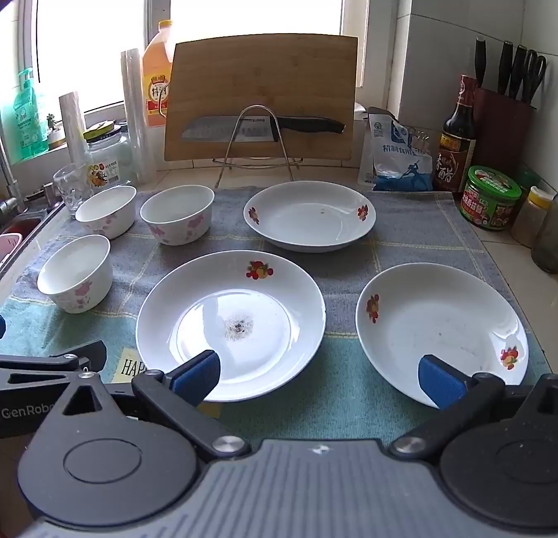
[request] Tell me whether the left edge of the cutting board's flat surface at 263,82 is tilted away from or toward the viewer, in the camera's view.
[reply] Away
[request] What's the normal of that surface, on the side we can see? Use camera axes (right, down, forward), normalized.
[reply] x=-0.11, y=0.37, z=-0.92
